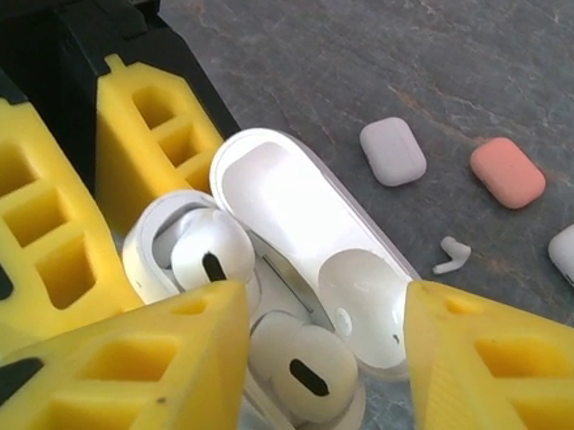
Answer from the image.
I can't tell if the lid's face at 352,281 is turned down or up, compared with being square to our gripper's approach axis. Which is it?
Up
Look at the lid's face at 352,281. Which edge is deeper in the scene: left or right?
Left
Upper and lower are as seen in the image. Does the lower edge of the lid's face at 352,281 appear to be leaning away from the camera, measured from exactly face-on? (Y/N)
Y
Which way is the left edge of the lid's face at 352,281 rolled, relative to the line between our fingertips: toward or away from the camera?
Away
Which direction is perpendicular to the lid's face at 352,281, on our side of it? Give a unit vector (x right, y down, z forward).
x=-0.28, y=0.28, z=-0.92
